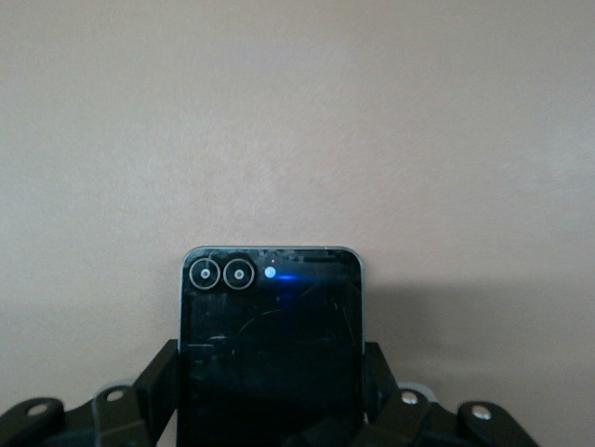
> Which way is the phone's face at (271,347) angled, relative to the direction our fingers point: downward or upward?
up
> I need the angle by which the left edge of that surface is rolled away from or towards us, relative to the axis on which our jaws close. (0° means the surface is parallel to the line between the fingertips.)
0°
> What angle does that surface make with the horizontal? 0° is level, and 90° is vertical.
2°
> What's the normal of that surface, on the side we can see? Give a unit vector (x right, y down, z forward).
x=-0.01, y=-0.11, z=-0.99
